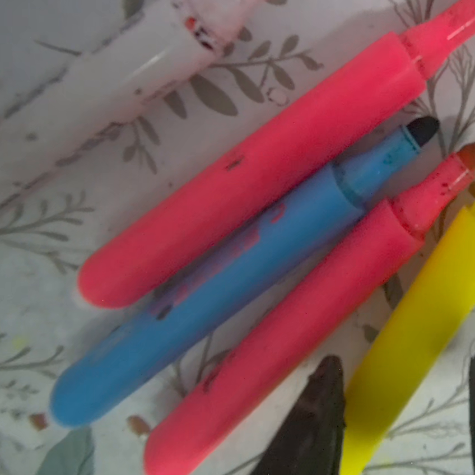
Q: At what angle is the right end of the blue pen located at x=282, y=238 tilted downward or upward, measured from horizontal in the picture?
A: 38° up.
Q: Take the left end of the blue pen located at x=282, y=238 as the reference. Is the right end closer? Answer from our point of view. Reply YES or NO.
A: YES
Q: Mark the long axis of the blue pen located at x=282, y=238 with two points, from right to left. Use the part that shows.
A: x=436, y=118 and x=53, y=416
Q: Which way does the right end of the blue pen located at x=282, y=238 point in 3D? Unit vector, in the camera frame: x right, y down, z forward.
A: (0.67, -0.53, -0.51)
